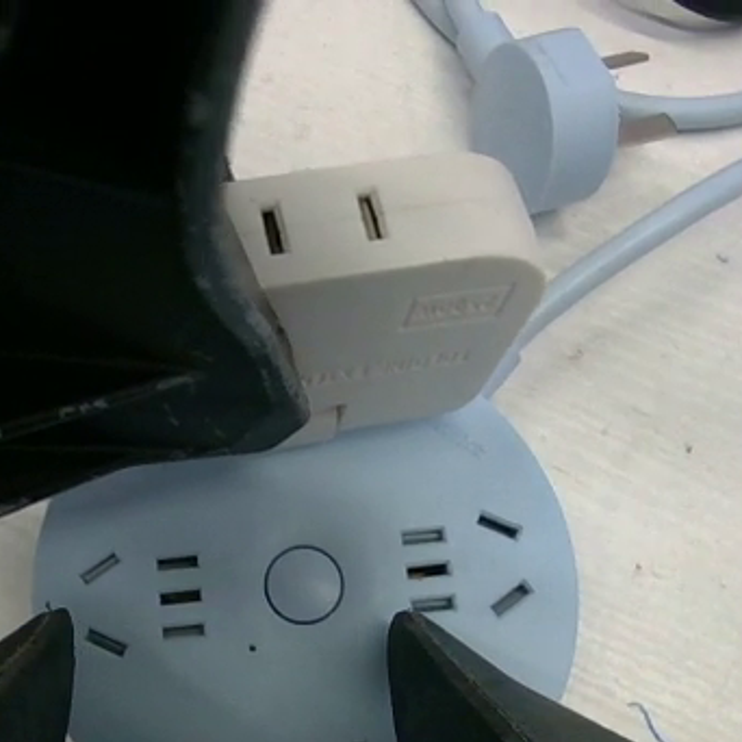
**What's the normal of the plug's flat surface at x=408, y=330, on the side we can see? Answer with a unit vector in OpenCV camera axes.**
x=0.26, y=0.85, z=-0.45

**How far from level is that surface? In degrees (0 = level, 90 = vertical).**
85 deg

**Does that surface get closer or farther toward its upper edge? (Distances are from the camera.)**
closer

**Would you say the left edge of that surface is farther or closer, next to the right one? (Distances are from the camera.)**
closer

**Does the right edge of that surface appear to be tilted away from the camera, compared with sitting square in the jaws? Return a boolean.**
true

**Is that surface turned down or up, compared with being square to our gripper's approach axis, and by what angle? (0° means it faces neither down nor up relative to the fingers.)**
21 deg down

